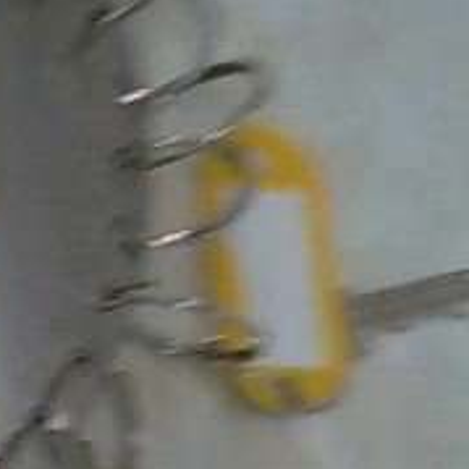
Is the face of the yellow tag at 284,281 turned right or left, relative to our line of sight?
right

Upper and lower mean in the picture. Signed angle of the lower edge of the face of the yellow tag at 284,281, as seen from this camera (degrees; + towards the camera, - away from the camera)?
17

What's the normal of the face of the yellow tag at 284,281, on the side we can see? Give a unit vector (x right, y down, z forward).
(0.60, -0.27, -0.75)

